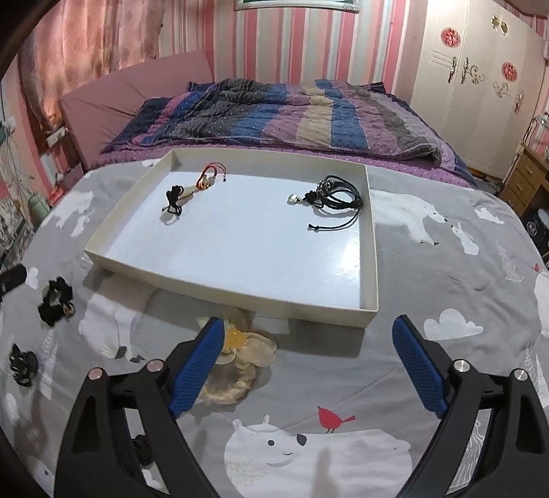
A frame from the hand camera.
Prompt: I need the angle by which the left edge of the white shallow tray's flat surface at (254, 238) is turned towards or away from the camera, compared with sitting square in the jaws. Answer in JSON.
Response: {"direction": "towards", "degrees": 4}

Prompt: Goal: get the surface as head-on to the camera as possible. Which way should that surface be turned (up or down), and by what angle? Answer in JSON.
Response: {"turn": "down", "degrees": 43}

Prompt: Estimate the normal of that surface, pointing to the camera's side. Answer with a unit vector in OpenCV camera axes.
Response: (-0.03, -0.64, -0.77)

